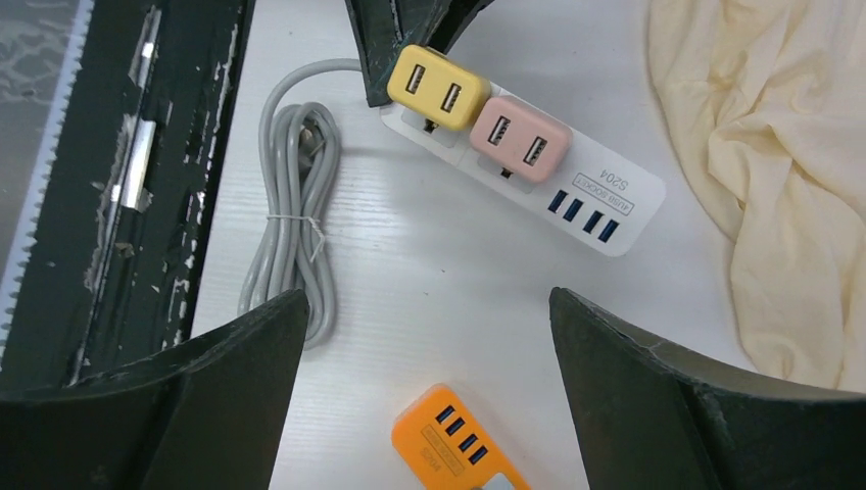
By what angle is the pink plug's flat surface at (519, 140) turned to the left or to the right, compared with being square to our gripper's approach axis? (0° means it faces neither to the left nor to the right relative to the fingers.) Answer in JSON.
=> {"direction": "left", "degrees": 20}
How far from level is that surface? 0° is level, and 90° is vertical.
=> 34°
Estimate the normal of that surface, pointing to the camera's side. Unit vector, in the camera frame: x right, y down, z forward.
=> x=-0.29, y=0.26, z=-0.92
